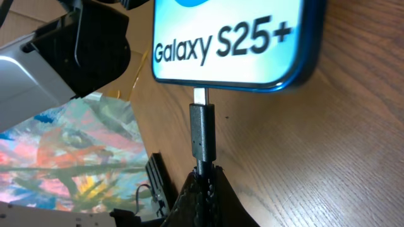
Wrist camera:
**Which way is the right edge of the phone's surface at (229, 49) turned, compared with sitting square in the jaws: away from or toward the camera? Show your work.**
Normal (right, down, forward): [-0.75, 0.02, -0.66]
Line between the fingertips: [1.00, 0.01, 0.00]
Result: Toward the camera.

